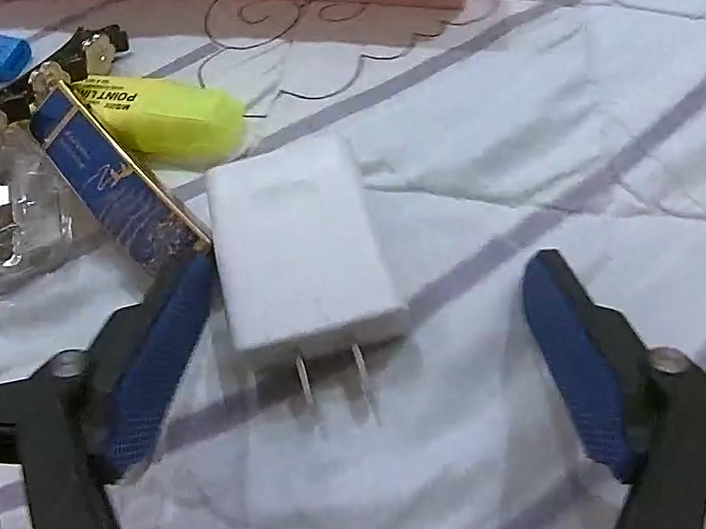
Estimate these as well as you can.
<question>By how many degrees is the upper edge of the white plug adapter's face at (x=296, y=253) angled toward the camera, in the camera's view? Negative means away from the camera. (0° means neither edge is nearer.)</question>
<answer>-26</answer>
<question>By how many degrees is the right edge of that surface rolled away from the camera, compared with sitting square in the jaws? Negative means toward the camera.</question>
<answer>-4</answer>
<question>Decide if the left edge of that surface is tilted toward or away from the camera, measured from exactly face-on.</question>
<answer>Away from the camera</answer>
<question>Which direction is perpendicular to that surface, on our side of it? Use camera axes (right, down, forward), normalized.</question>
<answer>[-0.09, -0.42, -0.91]</answer>
